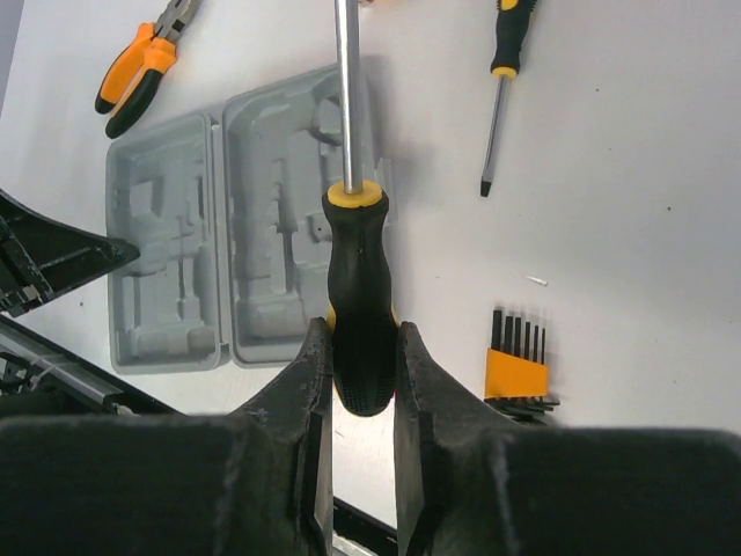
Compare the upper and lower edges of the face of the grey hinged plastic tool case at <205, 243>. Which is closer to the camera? The lower edge
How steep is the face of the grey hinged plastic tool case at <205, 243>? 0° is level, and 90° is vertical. 3 degrees
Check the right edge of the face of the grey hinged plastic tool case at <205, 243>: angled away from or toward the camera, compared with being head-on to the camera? Toward the camera
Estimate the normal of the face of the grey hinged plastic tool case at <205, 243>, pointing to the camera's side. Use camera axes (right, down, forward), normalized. x=-0.40, y=-0.07, z=-0.91
